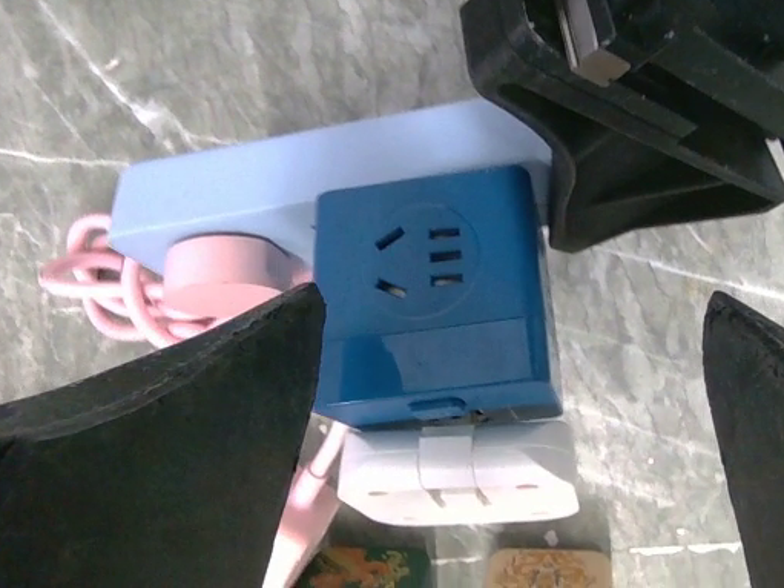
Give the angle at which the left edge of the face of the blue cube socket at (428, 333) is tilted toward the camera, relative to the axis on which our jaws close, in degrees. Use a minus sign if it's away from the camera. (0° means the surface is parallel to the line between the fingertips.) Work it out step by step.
Normal (right, down, forward): (-0.32, -0.32, -0.89)
Line between the fingertips: (0.98, 0.02, -0.22)
Result: -7
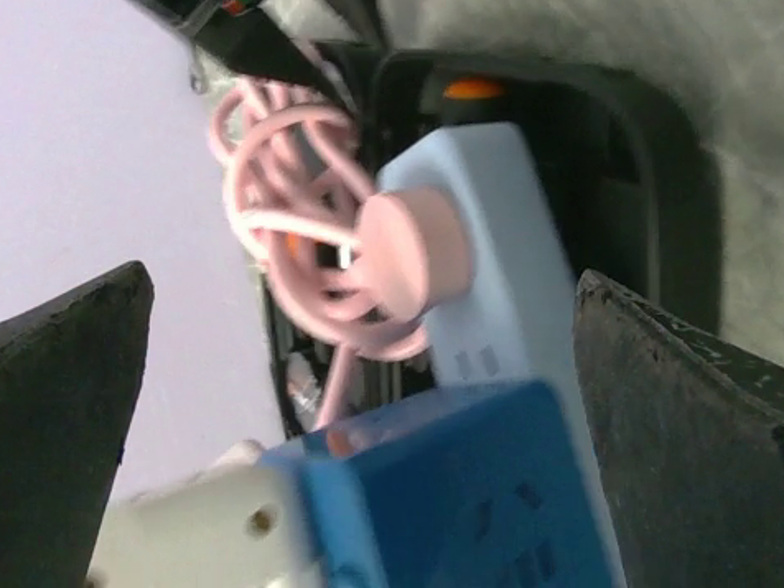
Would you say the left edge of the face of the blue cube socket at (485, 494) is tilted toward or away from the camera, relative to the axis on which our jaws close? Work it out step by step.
Normal (right, down, forward): (0.44, -0.22, -0.87)
Line between the fingertips: (1.00, 0.01, 0.00)
Result: Toward the camera
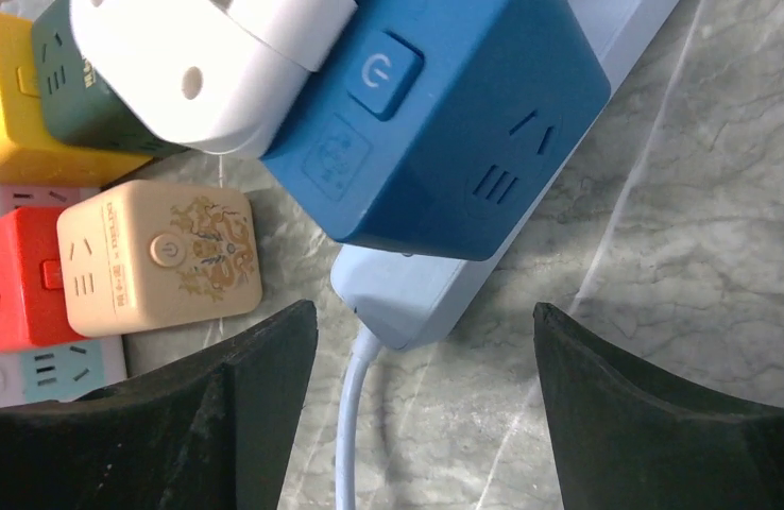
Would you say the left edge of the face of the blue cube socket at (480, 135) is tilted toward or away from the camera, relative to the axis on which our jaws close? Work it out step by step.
Normal (right, down, forward): (0.57, 0.62, -0.54)
Line between the fingertips: (0.99, 0.00, -0.11)
Result: Toward the camera
